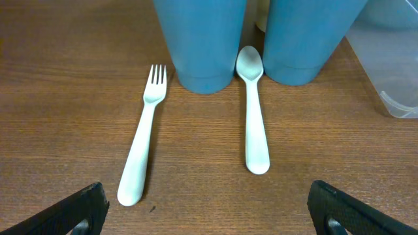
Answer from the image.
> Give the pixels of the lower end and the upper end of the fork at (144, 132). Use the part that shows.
(125, 206) and (161, 65)
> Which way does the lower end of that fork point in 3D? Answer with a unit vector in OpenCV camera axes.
[-0.05, 0.83, -0.56]
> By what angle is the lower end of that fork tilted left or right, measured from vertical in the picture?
Left by 14 degrees
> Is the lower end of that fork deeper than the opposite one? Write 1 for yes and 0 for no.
0
